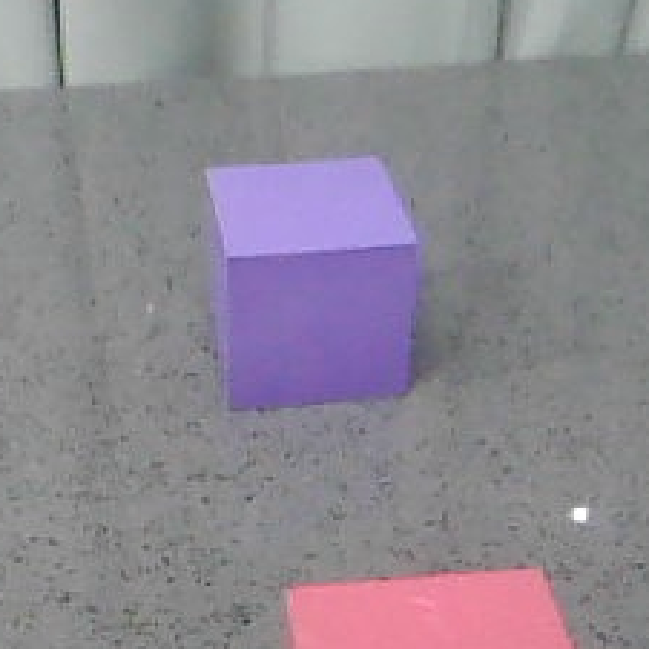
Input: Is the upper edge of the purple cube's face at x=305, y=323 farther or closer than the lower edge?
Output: closer
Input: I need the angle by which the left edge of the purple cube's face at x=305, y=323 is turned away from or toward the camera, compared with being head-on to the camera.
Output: toward the camera by 10°
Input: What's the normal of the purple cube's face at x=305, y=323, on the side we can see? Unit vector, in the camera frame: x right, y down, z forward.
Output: (0.16, 0.55, -0.82)
